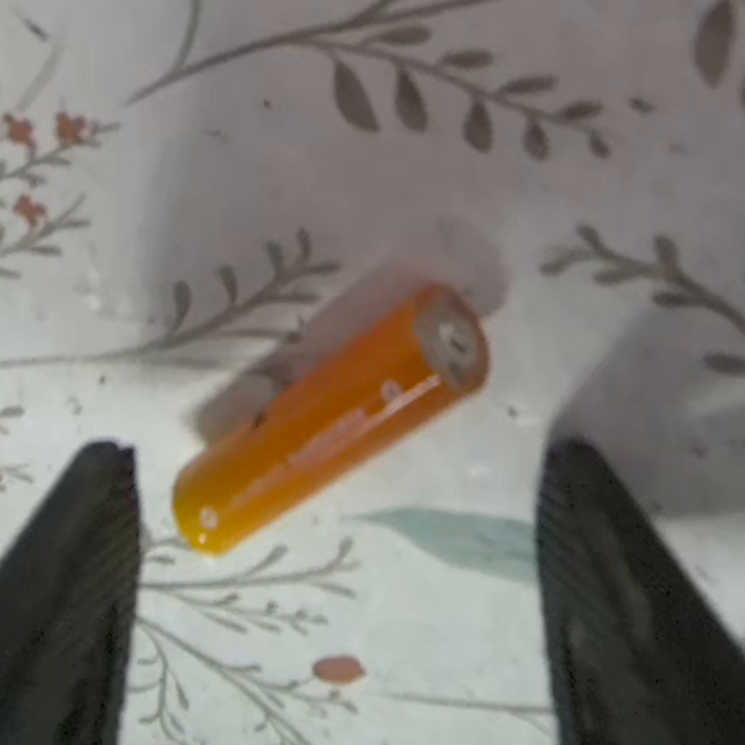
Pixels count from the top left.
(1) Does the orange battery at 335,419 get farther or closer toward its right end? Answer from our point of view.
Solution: Closer
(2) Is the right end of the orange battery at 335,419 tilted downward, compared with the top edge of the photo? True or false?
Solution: False
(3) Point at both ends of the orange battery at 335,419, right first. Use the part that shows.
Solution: 478,318 and 179,528
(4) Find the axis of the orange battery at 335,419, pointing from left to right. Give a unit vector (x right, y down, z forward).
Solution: [0.68, -0.43, -0.59]
